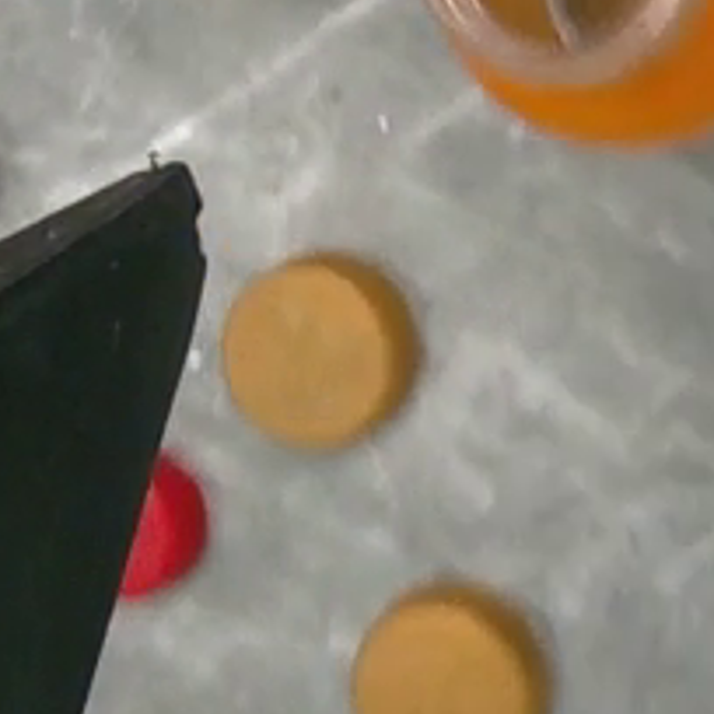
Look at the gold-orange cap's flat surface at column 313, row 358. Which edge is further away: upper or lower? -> The lower edge.
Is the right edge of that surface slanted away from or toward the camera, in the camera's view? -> Toward the camera.
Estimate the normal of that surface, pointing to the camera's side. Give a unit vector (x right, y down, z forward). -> (-0.38, 0.18, -0.91)
